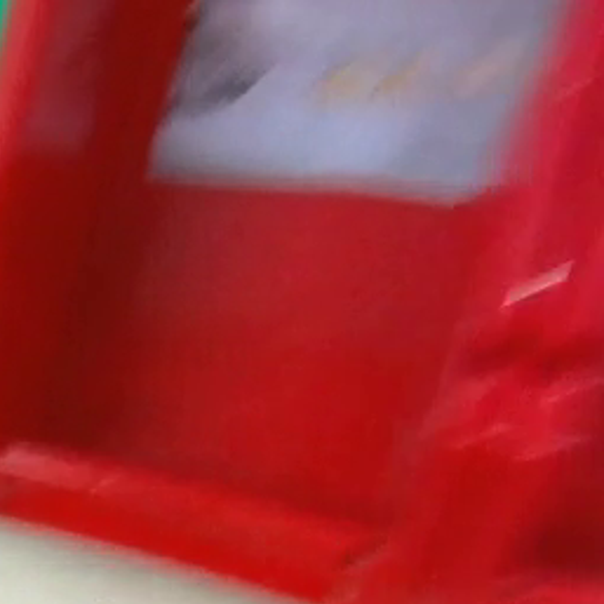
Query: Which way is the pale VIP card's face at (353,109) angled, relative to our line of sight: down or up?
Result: up
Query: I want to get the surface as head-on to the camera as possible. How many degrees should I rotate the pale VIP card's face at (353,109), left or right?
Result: turn it right by 1°
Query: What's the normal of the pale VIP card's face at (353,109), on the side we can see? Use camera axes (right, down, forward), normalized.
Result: [-0.04, -0.30, -0.95]
